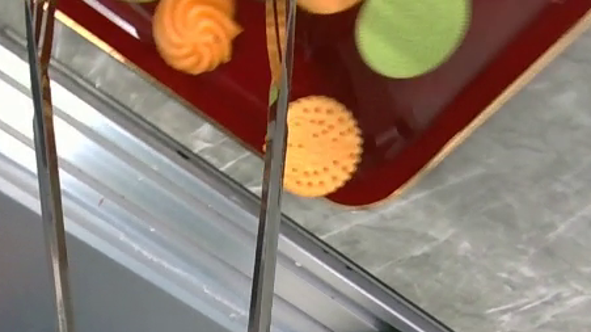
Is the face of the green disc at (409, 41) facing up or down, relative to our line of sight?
down
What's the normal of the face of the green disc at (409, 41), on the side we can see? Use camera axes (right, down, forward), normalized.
x=-0.04, y=0.40, z=-0.91
